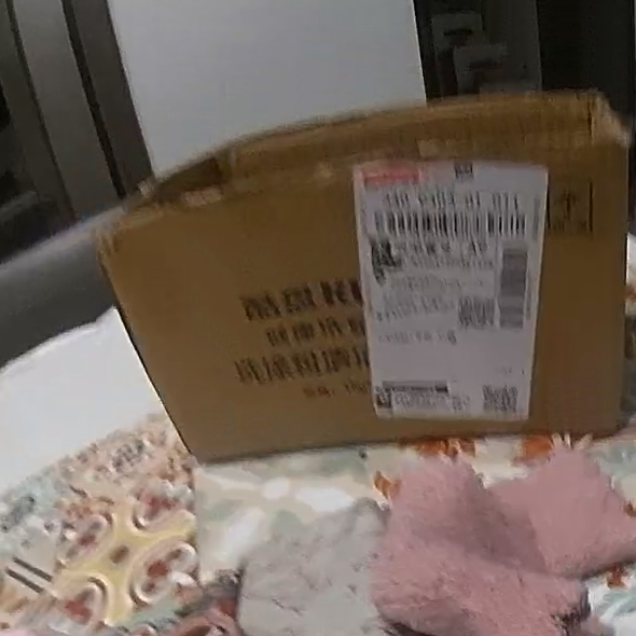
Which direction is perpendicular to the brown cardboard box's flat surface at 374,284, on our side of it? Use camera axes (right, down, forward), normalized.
x=-0.24, y=0.48, z=-0.84
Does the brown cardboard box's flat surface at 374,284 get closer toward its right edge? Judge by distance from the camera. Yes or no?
yes
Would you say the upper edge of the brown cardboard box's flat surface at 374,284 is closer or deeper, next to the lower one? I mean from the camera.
closer
